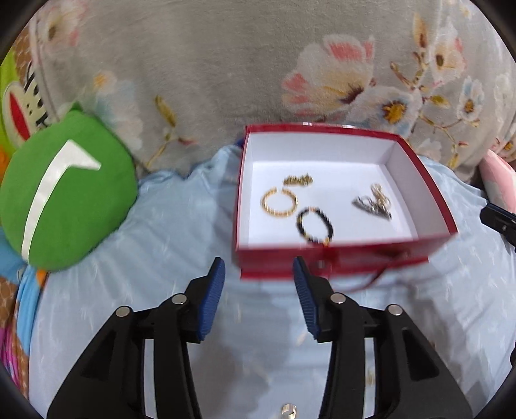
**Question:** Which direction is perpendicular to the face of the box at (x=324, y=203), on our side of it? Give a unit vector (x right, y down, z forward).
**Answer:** (-0.04, -0.60, -0.80)

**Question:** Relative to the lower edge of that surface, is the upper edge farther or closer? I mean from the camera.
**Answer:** farther

